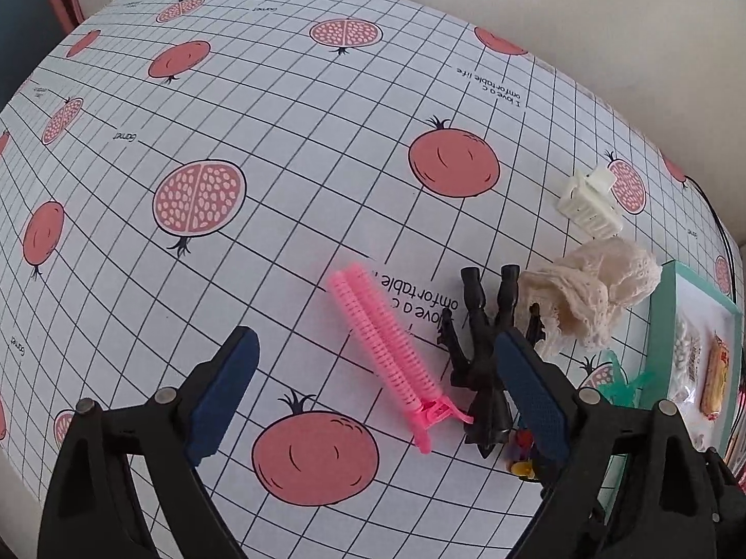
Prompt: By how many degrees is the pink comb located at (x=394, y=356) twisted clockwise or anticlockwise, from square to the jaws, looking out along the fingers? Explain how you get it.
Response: Ends: upper (x=343, y=268); lower (x=446, y=442)
Axis, lower to upper (right, down, forward): x=-0.50, y=-0.85, z=0.16
Fingers: x=-0.02, y=-0.37, z=0.93
Result: anticlockwise by 34 degrees

